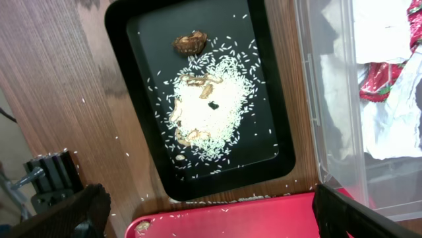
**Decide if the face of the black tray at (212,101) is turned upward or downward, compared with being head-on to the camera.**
down

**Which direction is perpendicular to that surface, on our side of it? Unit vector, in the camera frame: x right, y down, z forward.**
[0.01, 0.23, -0.97]

